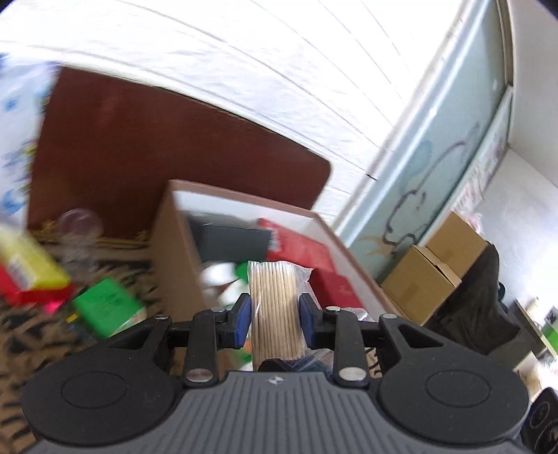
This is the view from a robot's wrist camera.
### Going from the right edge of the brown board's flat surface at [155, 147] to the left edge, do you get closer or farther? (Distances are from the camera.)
Closer

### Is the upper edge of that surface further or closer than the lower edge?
Closer

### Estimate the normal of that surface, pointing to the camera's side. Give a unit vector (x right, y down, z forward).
x=0.53, y=0.58, z=-0.63

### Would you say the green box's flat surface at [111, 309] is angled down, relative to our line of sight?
Nope

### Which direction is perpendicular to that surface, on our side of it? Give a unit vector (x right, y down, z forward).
x=0.49, y=-0.75, z=-0.44

